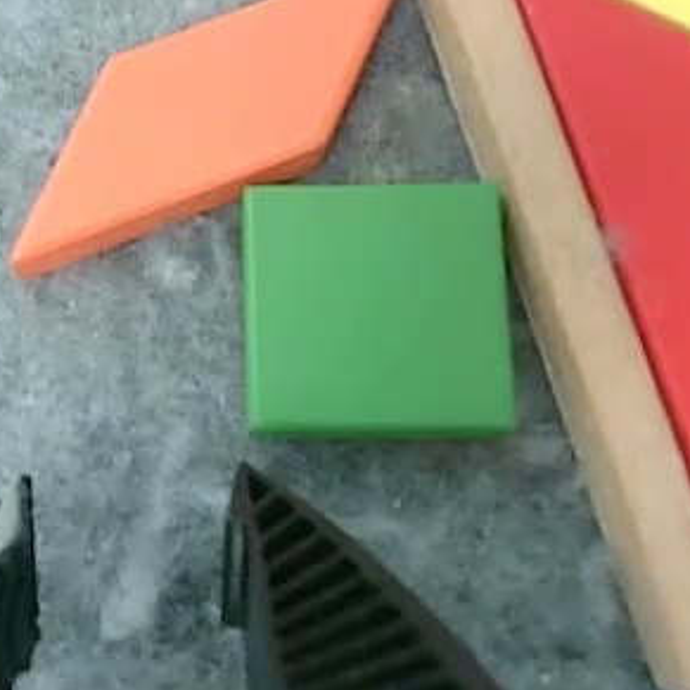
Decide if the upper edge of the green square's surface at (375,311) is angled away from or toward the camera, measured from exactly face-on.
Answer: Away
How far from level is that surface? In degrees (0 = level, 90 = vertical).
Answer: 1 degree
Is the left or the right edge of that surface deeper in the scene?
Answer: Right
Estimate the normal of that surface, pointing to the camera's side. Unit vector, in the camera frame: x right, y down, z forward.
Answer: x=0.16, y=-0.25, z=-0.95
